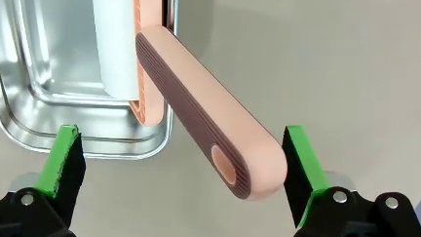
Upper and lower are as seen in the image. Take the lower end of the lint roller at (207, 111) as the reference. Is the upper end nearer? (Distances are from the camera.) No
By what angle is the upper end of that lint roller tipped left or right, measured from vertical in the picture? Left by 39 degrees
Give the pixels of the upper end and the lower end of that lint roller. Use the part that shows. (141, 29) and (274, 192)
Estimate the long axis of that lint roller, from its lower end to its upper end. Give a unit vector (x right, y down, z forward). (-0.49, -0.61, 0.62)
